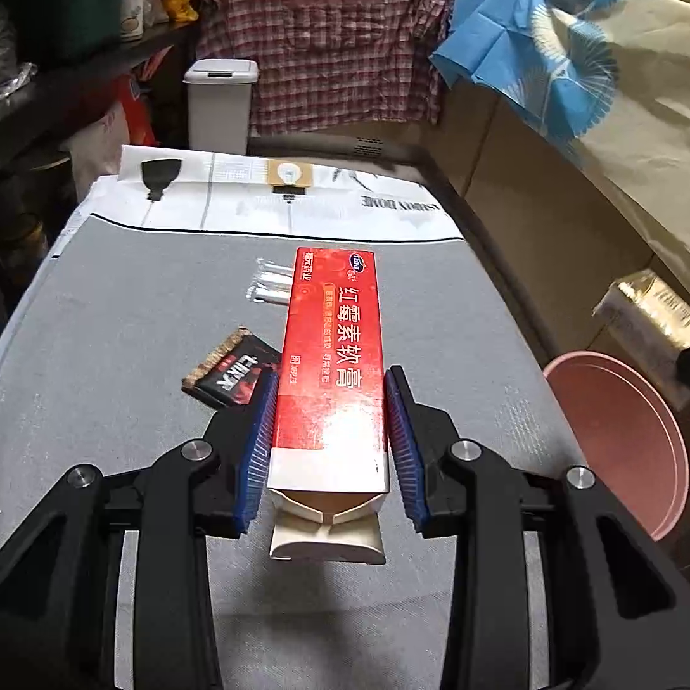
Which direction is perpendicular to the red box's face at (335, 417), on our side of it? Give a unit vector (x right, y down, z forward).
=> (0.06, -0.67, -0.74)
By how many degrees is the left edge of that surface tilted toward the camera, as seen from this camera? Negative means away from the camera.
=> 3
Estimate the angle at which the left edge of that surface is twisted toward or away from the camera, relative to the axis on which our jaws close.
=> 1 degree toward
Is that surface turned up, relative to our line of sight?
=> Yes
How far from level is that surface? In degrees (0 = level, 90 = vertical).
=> 8 degrees
